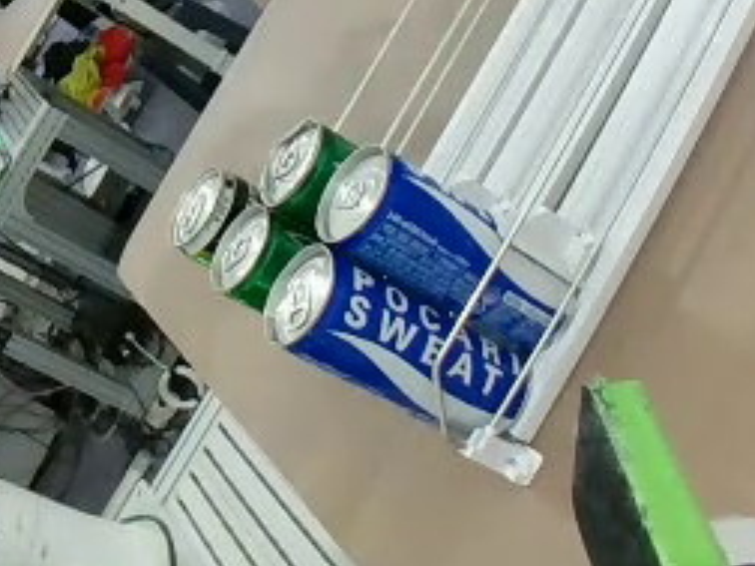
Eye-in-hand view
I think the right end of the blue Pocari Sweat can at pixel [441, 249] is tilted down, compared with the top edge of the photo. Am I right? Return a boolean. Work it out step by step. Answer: Ends: right [552, 319]; left [331, 179]
Result: true
